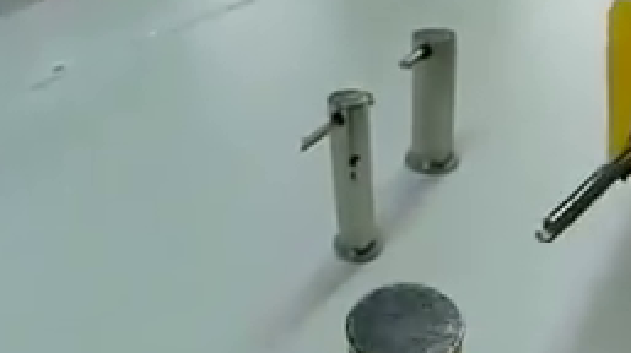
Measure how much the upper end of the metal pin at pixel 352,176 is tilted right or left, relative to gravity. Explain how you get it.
Ends: upper 345,91; lower 359,261
Axis, lower to upper (right, down, forward): x=-0.11, y=-0.83, z=-0.55
Up: x=-0.09, y=-0.85, z=-0.52
Result: 1 degree left
